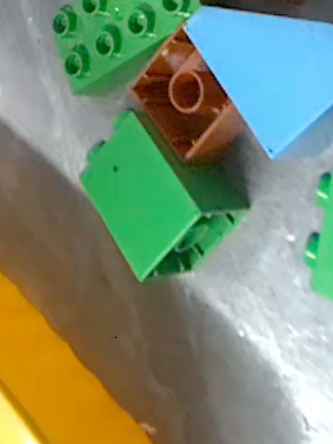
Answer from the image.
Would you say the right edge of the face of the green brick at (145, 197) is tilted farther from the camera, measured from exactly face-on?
Nope.

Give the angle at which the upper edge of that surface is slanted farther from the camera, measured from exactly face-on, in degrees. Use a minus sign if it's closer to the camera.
-3

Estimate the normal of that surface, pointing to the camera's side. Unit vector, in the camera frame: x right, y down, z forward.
[-0.54, 0.06, -0.84]

